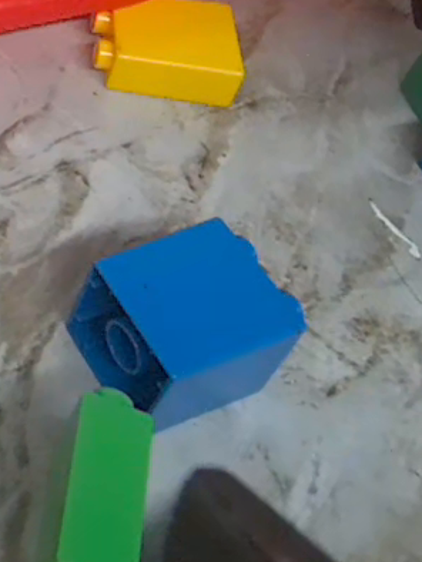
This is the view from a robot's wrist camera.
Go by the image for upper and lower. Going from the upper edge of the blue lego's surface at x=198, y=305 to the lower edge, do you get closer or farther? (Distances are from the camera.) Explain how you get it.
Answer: Normal (right, down, forward): (0.32, -0.54, -0.78)
Result: closer
